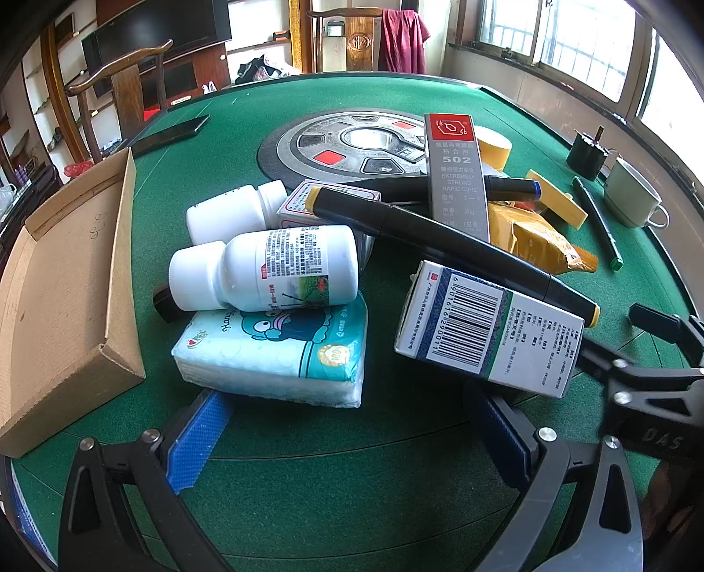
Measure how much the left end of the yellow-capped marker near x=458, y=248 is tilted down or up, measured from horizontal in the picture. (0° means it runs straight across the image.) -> 23 degrees up
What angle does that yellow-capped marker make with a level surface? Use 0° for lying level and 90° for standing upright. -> 4 degrees
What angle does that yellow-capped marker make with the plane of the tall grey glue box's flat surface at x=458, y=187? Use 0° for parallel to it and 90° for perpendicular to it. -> 8 degrees
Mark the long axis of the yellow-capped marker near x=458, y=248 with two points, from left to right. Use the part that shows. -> x=308, y=197 and x=598, y=318
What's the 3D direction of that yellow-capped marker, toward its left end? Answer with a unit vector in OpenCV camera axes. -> (-0.92, -0.35, 0.15)
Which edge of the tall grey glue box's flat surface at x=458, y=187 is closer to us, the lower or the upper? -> The lower edge
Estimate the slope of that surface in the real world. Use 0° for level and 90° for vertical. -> 30 degrees
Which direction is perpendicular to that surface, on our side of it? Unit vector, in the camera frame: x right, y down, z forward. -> (-0.26, -0.15, -0.95)
